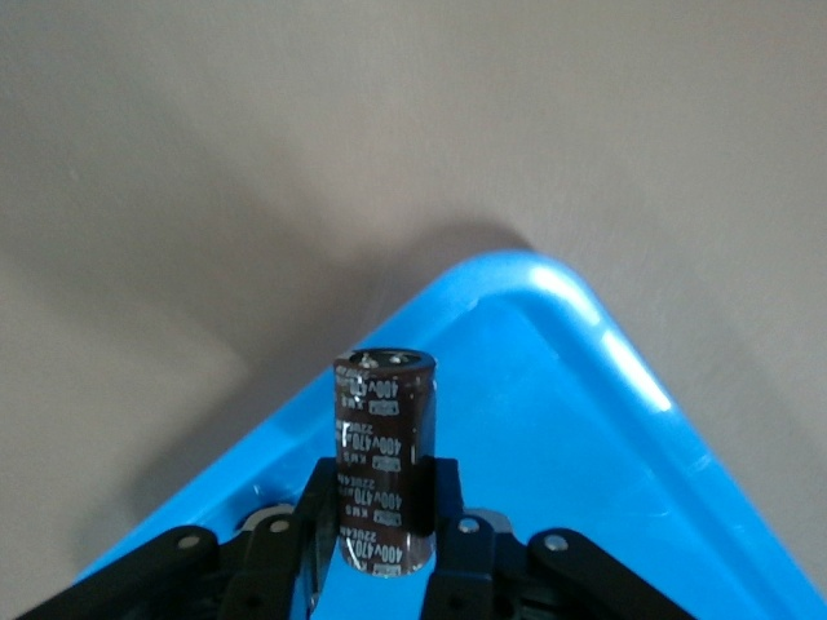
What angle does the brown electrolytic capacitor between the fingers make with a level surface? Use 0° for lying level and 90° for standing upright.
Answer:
11°
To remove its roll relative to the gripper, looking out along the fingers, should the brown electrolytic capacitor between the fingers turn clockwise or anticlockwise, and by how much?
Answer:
Turn it 3° anticlockwise
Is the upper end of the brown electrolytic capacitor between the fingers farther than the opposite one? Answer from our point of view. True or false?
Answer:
False
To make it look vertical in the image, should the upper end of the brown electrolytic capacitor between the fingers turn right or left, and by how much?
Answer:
Turn it 2° left
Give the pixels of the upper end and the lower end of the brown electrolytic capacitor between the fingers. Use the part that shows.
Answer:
(389, 349) and (383, 576)
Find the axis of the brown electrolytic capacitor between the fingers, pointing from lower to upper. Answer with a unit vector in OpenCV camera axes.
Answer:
[0.03, -0.99, -0.12]
